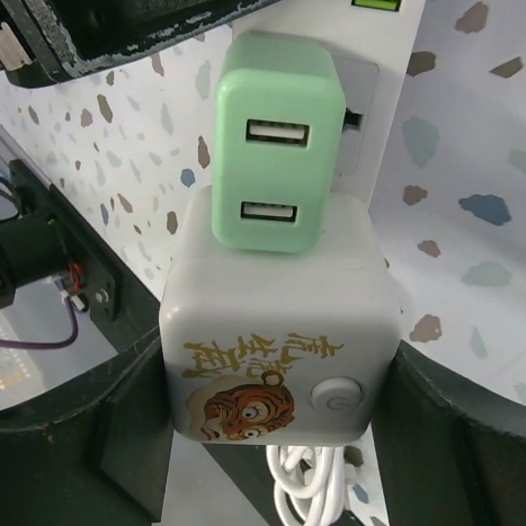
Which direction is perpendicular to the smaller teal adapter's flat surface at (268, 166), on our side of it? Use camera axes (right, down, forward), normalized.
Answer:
x=-0.04, y=0.53, z=-0.84
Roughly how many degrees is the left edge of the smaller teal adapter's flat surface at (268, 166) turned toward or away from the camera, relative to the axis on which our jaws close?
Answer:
1 degree away from the camera
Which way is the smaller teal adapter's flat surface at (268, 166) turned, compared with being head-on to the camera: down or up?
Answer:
down
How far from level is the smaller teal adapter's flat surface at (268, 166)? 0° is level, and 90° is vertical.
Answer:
40 degrees
